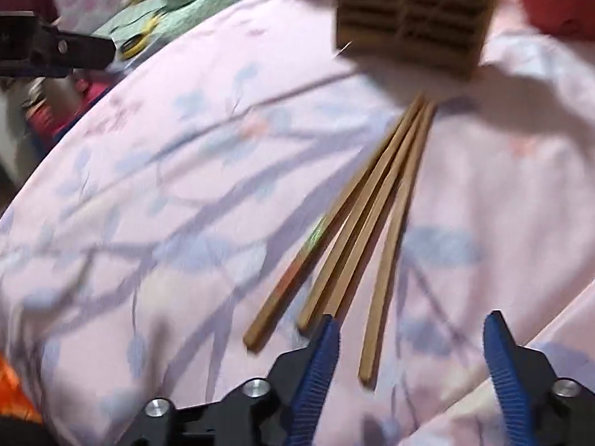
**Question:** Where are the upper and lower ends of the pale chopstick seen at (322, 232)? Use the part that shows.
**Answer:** (404, 119) and (248, 350)

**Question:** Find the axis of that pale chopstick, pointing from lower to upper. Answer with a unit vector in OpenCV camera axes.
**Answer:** [0.54, -0.73, 0.42]

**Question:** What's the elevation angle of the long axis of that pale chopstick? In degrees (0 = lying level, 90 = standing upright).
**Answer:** 0 degrees

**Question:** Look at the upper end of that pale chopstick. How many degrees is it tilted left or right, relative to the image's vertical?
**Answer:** 34 degrees right

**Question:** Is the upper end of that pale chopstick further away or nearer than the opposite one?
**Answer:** further away

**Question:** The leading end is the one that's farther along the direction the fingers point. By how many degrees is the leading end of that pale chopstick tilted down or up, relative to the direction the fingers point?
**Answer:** 38 degrees up

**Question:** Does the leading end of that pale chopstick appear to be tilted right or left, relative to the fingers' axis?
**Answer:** right

